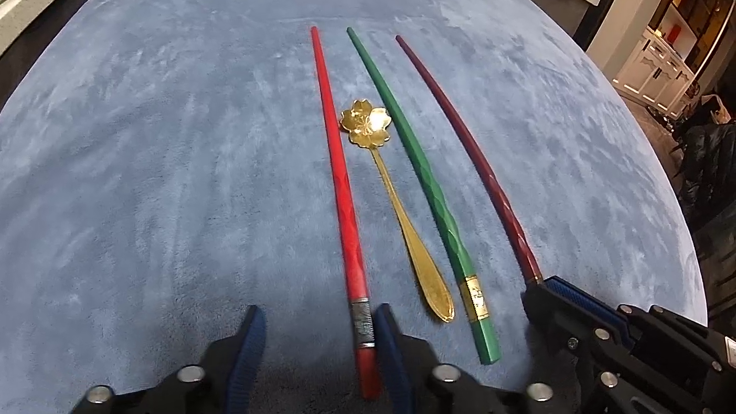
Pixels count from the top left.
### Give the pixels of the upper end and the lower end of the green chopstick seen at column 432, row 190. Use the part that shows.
column 347, row 28 and column 492, row 363

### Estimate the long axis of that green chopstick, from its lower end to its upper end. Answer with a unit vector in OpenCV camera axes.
(-0.27, -0.85, 0.45)

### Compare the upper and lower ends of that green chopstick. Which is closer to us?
Lower.

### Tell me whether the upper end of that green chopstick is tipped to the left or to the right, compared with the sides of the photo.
Left.

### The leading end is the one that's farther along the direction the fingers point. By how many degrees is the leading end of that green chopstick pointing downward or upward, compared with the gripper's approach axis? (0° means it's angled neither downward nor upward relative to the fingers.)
Up by 48 degrees.

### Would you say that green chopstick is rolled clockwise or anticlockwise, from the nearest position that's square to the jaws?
Anticlockwise.

